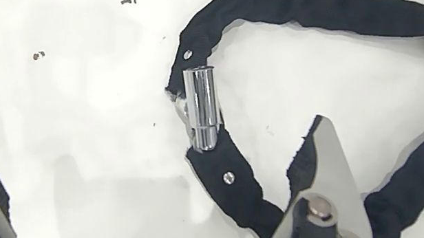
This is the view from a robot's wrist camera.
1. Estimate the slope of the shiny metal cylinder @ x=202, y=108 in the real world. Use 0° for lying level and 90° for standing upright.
22°
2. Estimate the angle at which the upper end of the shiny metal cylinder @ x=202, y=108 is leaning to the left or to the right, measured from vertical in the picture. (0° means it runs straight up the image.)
7° left
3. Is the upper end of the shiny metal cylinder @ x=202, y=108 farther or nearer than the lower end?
nearer
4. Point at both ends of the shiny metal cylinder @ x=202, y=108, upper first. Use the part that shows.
x=197, y=66 and x=207, y=151
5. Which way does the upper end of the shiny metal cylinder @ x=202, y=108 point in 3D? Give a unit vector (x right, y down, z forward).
x=-0.11, y=-0.98, z=-0.17
